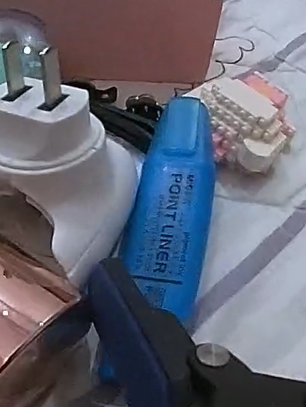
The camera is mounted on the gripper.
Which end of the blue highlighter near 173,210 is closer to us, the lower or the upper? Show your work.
Ends: lower 153,321; upper 184,97
Axis, upper to lower (right, down, forward): [-0.13, 0.84, -0.52]
Result: The lower end

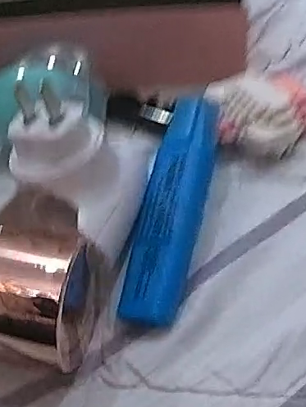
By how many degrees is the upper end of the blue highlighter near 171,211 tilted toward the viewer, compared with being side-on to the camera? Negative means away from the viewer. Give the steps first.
Ends: upper 199,97; lower 142,325
Axis, lower to upper (right, down, forward): [0.23, -0.85, 0.47]
Result: -30

